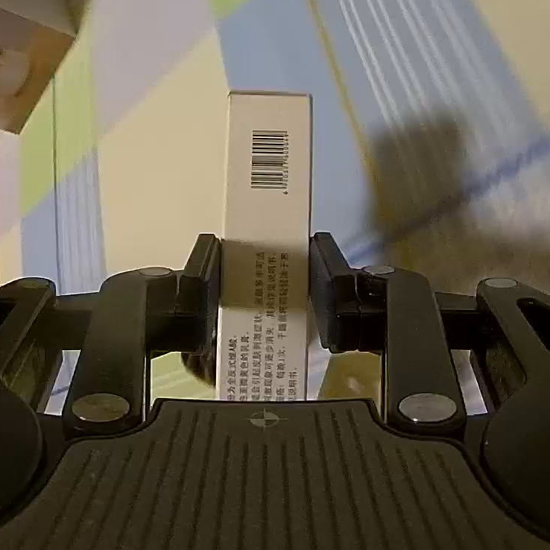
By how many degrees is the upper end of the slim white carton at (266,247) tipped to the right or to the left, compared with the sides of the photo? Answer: 1 deg to the right
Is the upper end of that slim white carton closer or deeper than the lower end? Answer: Deeper
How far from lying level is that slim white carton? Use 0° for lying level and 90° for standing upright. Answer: 3 deg
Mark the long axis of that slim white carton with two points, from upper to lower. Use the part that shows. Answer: (268,91) and (264,401)
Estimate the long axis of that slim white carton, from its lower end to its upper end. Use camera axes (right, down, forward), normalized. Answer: x=0.01, y=-0.99, z=0.11
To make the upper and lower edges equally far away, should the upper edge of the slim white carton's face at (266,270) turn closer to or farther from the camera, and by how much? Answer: Turn it 7 deg closer to the camera
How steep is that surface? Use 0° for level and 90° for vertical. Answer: 45 deg
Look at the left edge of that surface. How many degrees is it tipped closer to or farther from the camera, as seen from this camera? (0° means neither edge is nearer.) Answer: 1 deg closer to the camera
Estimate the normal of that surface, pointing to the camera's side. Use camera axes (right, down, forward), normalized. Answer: x=0.03, y=-0.11, z=-0.99
